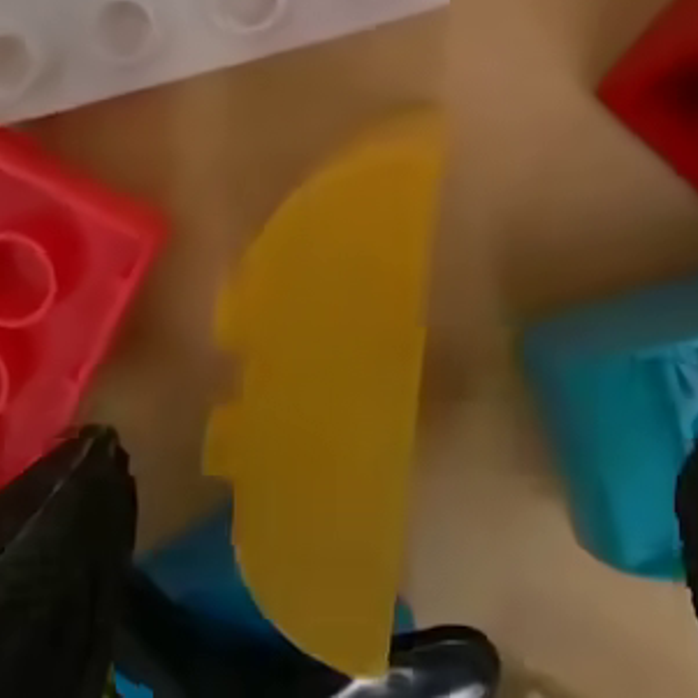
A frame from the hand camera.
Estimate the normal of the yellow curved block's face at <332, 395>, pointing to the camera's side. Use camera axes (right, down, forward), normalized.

(-0.15, 0.36, -0.92)

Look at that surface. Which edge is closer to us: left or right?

right

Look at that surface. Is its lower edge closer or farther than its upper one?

farther

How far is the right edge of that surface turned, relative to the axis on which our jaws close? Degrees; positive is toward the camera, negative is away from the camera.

6

